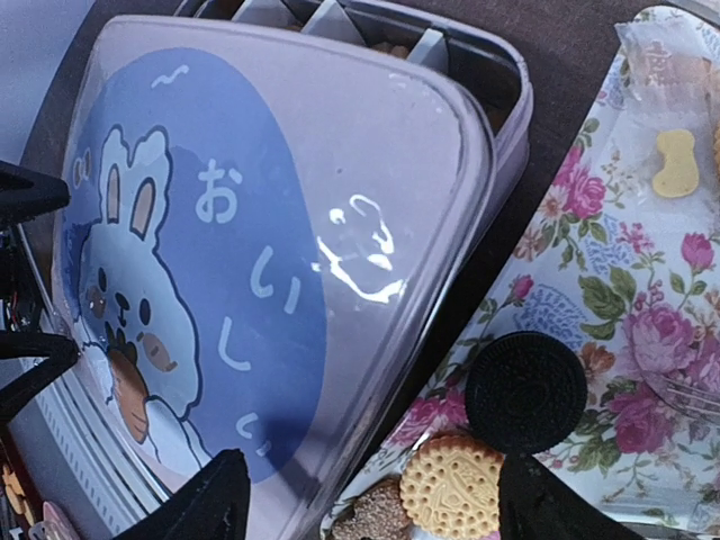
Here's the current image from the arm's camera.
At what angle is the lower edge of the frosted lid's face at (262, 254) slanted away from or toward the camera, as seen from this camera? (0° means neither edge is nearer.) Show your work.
Normal (right, down, forward): (-0.37, 0.07, -0.93)
Result: 2 degrees away from the camera
